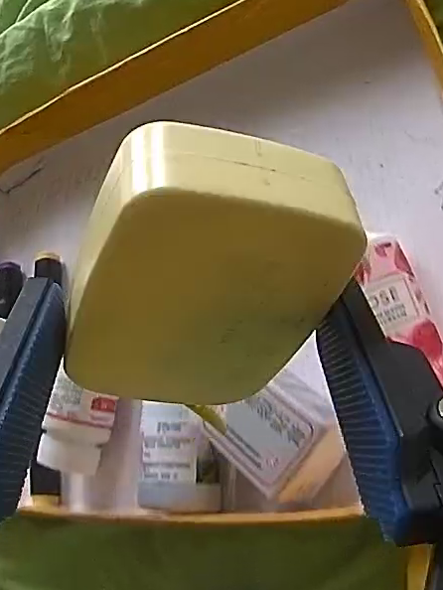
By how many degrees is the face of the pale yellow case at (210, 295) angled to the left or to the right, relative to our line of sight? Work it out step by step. Normal (right, down, forward): (0.08, 0.77, -0.63)
Result: 6 deg to the right
